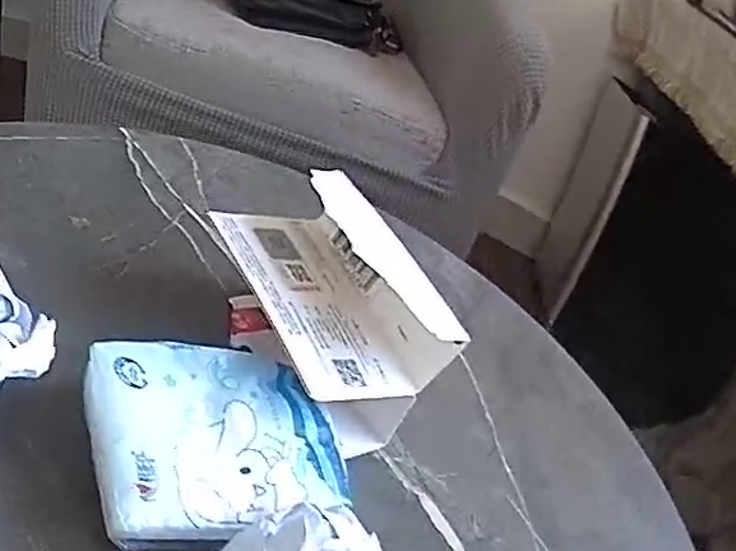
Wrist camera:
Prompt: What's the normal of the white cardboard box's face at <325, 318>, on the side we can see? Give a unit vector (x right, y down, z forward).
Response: (0.54, -0.69, -0.49)

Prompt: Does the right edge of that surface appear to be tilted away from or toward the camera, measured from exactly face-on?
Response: away

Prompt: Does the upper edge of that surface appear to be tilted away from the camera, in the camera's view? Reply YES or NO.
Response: YES

